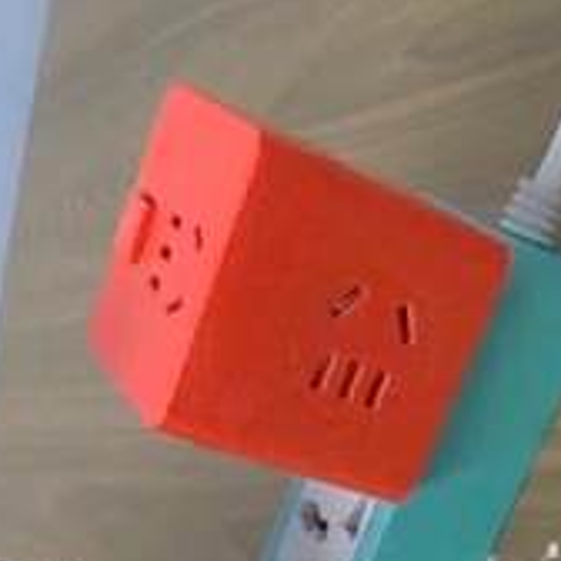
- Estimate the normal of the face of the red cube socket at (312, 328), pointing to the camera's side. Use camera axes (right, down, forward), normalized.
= (0.32, 0.24, -0.92)
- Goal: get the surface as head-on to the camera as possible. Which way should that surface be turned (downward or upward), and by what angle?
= Turn it 17 deg up
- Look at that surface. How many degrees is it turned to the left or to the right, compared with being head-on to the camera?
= 21 deg right
